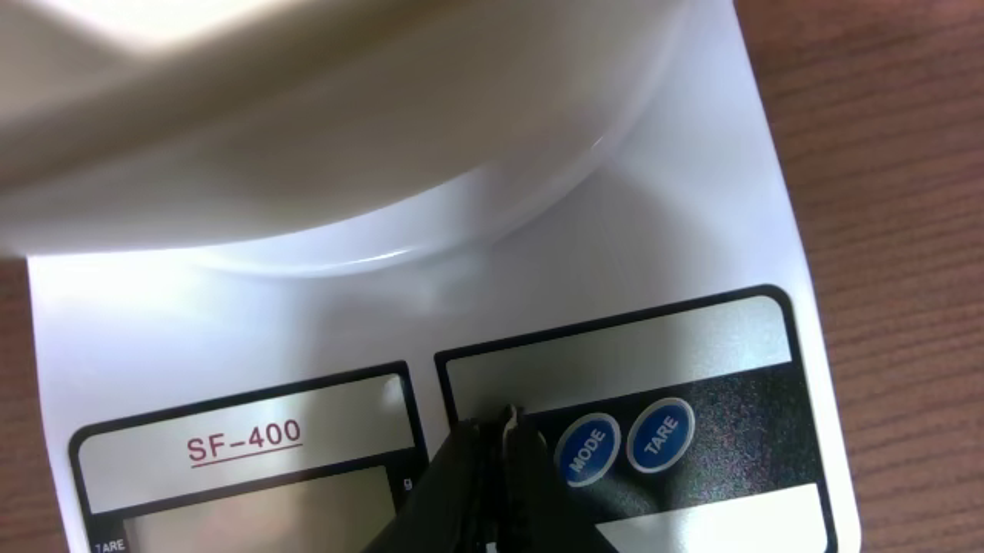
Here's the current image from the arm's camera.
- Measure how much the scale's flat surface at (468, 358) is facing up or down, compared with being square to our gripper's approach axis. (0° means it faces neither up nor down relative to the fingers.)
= up by 27°
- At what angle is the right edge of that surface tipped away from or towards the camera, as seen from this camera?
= towards by 5°
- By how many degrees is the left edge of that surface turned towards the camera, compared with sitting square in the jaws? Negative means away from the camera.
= -1
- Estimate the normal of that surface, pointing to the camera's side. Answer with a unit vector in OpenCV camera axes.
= x=-0.03, y=-0.01, z=-1.00
